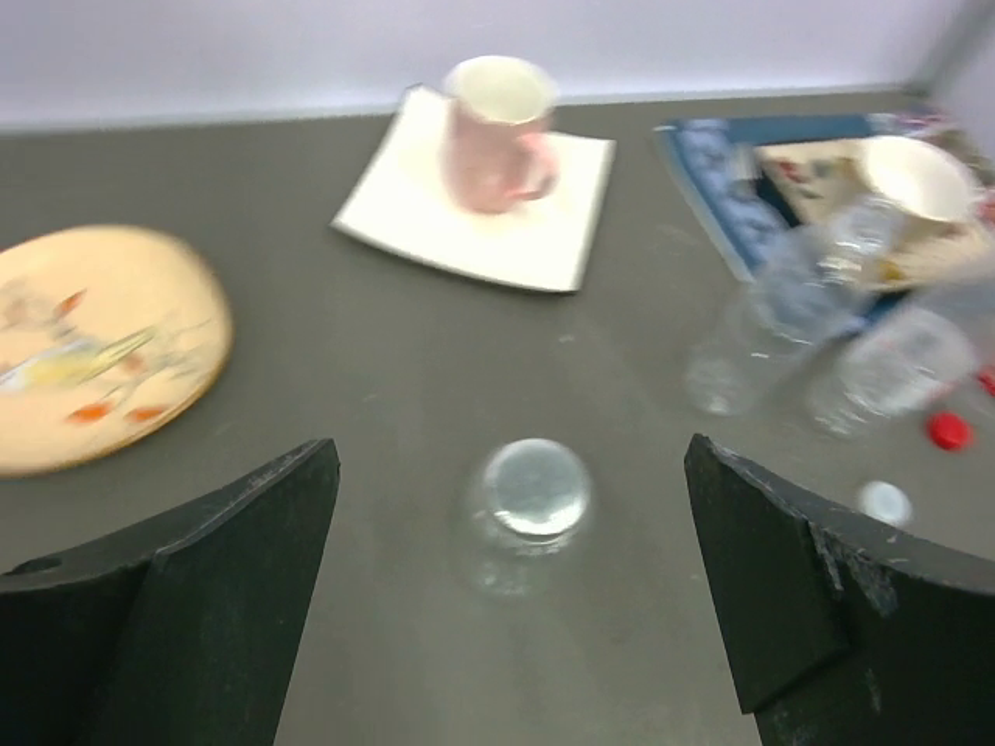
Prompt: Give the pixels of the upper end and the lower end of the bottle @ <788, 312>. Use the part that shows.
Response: <890, 203> and <698, 406>

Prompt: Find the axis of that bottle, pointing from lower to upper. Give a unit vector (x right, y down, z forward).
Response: (0.18, -0.52, -0.83)

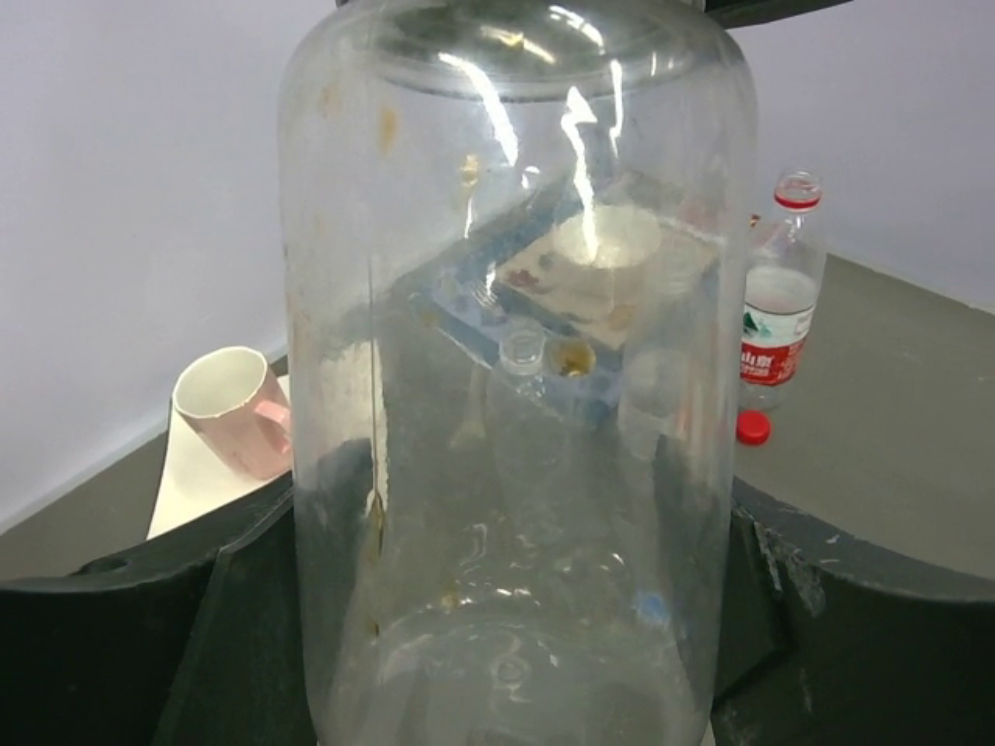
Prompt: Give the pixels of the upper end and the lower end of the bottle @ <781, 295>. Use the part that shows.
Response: <805, 170> and <758, 411>

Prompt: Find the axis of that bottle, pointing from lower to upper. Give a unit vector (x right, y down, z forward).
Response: (-0.10, -0.81, -0.58)

